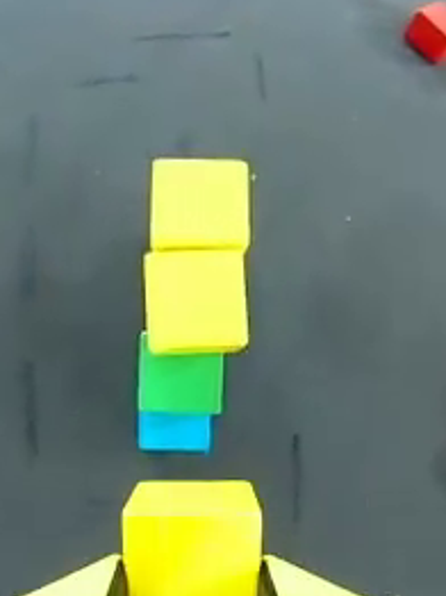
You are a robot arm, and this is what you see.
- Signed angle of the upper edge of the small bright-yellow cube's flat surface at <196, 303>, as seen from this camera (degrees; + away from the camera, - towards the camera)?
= 10
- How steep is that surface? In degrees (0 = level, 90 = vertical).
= 1 degree
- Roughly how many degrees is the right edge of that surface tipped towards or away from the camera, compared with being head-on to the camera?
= 3 degrees away from the camera
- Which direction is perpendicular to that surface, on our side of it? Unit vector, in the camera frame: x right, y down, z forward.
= [0.10, -0.19, -0.98]
